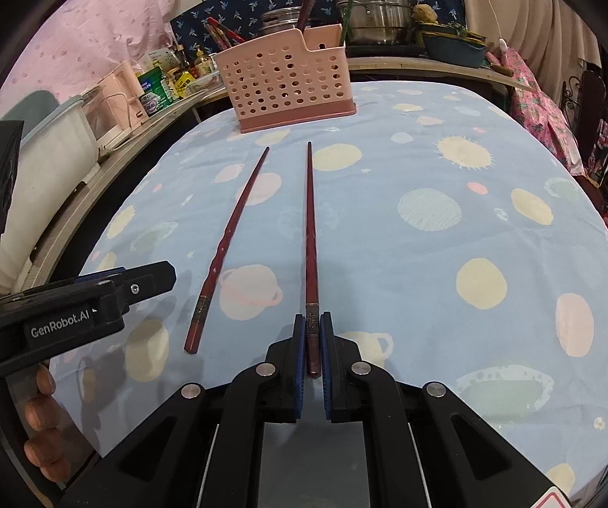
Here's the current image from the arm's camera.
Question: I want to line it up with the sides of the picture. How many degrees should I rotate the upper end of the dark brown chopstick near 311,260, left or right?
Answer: Turn it 1° right

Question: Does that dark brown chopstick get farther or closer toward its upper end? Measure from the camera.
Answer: Farther

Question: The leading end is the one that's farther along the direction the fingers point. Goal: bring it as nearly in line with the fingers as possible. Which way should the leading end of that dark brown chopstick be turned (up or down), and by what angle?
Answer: Turn it 37° down

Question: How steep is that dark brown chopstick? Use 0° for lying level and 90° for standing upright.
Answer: 1°

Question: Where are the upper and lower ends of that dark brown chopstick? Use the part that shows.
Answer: 309,142 and 313,378

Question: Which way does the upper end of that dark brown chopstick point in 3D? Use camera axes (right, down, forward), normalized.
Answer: [0.00, -0.77, 0.64]

